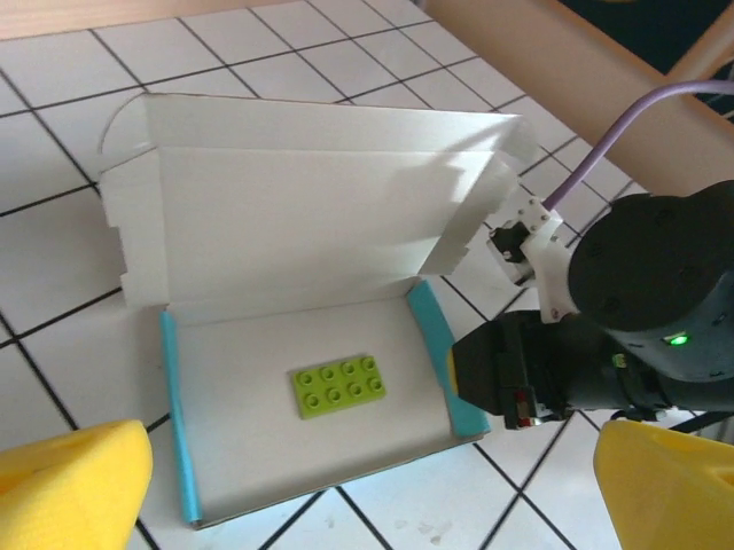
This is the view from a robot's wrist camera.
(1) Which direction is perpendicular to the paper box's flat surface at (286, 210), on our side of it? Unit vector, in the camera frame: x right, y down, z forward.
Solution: x=0.31, y=0.81, z=-0.50
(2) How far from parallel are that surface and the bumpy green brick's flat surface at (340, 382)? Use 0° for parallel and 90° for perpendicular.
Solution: 88 degrees
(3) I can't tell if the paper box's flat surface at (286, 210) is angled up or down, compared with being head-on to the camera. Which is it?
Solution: Down
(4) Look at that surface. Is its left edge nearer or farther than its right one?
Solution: Nearer
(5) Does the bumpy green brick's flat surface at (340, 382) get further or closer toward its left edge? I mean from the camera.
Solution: Closer
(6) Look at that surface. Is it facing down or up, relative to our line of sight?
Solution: Up
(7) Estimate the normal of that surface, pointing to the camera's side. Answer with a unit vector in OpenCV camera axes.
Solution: x=0.29, y=-0.54, z=-0.79
